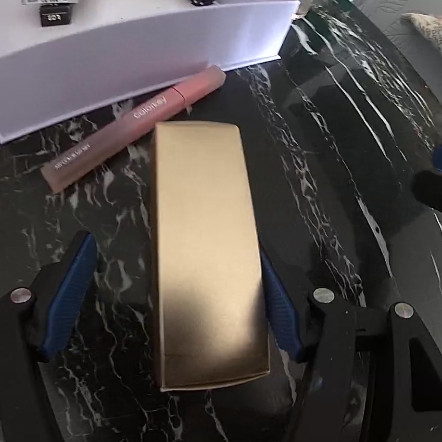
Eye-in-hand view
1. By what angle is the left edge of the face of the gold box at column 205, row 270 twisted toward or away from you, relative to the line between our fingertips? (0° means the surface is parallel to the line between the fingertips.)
Toward by 2 degrees
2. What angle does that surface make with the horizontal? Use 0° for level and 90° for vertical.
4 degrees
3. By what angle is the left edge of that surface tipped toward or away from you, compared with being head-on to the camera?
Toward by 10 degrees
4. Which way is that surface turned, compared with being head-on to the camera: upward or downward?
Up
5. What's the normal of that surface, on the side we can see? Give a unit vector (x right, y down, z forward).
x=0.22, y=-0.32, z=-0.92
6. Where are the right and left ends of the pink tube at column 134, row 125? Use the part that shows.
column 223, row 70 and column 47, row 183
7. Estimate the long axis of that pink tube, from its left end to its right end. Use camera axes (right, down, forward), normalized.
x=0.66, y=-0.63, z=0.42
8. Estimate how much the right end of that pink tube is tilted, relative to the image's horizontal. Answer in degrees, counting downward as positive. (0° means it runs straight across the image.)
-33
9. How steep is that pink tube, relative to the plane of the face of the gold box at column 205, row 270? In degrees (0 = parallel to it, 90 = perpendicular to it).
2 degrees
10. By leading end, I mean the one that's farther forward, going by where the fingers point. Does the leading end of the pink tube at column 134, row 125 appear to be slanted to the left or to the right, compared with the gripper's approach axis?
Right
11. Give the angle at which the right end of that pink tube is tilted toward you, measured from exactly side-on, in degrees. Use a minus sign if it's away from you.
-26
